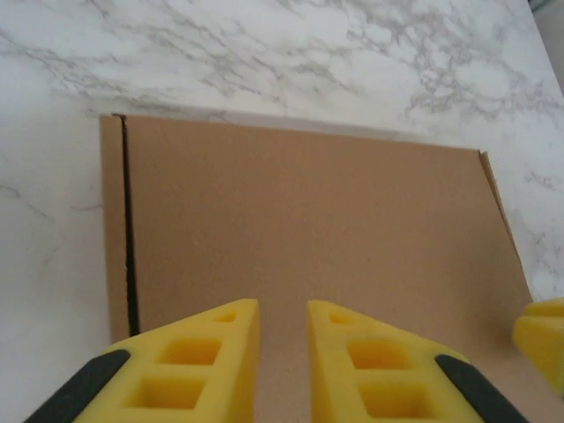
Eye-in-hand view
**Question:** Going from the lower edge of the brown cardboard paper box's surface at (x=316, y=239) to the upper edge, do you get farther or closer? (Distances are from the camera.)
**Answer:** farther

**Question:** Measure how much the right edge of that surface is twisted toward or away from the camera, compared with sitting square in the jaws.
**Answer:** 25° away from the camera

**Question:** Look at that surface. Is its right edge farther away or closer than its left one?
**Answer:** farther away

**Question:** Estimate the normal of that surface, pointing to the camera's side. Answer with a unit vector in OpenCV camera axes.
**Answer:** [0.42, -0.28, -0.87]

